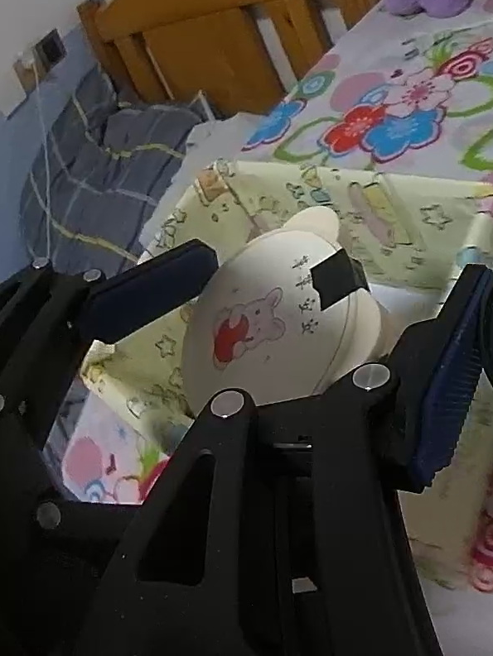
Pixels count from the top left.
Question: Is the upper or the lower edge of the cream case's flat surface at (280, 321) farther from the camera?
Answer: Upper

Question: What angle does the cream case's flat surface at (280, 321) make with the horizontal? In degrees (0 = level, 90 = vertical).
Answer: 5 degrees

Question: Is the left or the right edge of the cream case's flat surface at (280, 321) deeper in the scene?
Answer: Left

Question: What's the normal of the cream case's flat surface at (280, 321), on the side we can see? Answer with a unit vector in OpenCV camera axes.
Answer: (-0.63, -0.45, -0.63)

